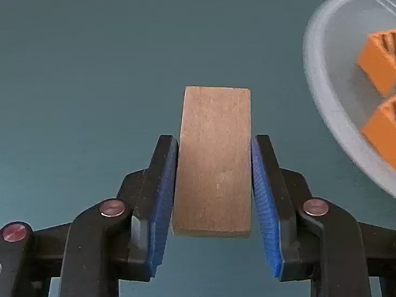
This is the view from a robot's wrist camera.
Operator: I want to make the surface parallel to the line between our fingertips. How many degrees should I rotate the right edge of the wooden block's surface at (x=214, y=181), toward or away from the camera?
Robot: 0 degrees
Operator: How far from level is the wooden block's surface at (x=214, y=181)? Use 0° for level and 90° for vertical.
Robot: 11 degrees
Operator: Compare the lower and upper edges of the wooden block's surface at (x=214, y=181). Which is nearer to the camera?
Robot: lower
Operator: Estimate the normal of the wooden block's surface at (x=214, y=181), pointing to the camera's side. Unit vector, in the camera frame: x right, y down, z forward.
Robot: (-0.03, -0.30, -0.95)
